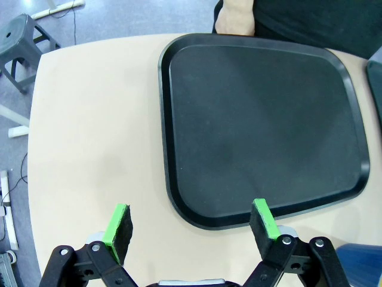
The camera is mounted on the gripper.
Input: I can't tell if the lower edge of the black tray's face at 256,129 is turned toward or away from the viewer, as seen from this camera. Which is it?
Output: toward
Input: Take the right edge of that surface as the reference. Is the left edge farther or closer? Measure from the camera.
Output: closer
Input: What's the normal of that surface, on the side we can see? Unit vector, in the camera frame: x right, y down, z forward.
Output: [0.12, -0.19, -0.97]
